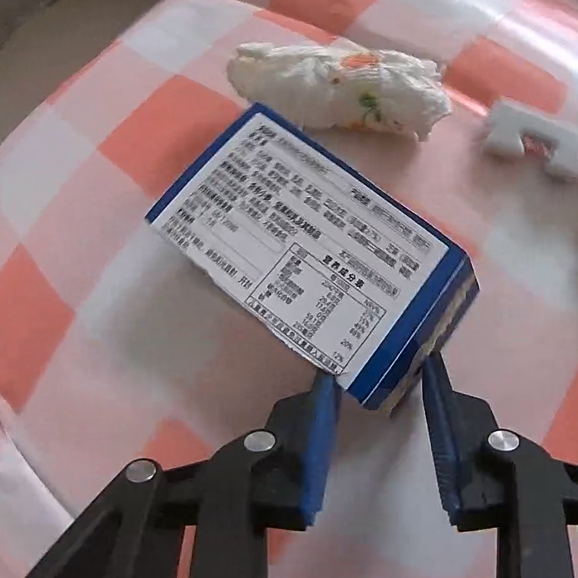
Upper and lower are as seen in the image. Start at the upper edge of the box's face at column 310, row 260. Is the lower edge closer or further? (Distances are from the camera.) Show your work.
Normal (right, down, forward): (-0.12, -0.20, -0.97)
Result: Closer
